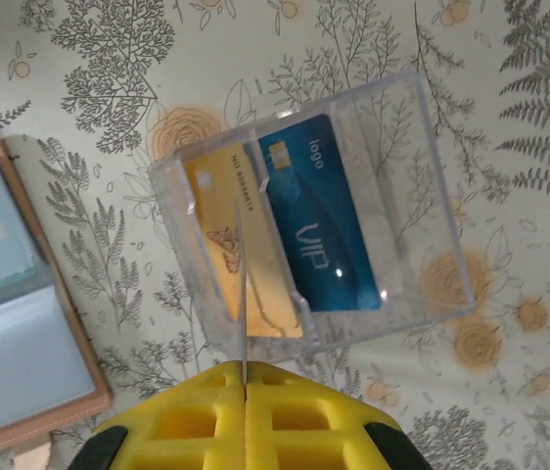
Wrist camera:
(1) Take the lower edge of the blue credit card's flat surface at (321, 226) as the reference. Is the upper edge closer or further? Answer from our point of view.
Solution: Closer
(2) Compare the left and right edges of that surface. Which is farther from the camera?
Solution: The left edge
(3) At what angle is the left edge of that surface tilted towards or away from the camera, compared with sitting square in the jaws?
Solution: 27 deg away from the camera
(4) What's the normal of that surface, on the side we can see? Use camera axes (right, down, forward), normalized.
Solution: [-0.37, 0.19, -0.91]
